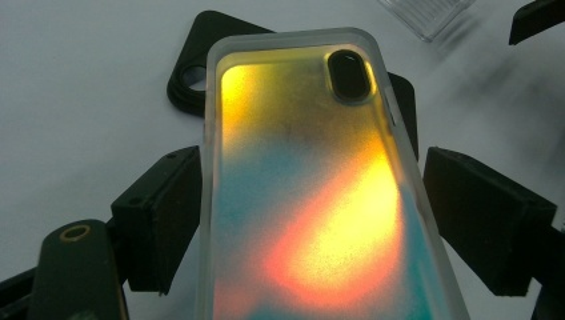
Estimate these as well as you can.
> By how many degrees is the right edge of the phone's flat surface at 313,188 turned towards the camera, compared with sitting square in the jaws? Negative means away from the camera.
1
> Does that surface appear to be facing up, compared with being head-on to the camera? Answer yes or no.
Yes
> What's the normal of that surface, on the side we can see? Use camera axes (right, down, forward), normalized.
[-0.03, -0.44, -0.90]
